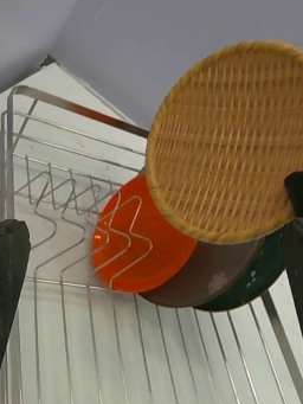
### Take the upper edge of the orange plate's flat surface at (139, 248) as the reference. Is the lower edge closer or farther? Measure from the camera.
closer

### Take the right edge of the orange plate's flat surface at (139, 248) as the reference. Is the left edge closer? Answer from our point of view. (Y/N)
N

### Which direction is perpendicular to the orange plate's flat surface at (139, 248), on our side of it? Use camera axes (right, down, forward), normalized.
x=-0.54, y=-0.47, z=-0.69

